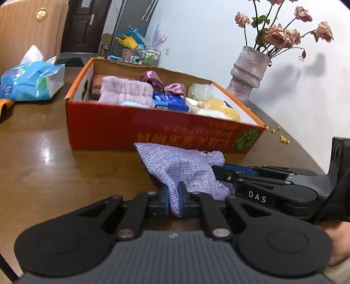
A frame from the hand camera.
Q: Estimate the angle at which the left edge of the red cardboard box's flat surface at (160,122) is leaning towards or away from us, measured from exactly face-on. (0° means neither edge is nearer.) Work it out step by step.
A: Normal (right, down, forward): (0.29, 0.69, -0.67)
Result: towards by 16 degrees
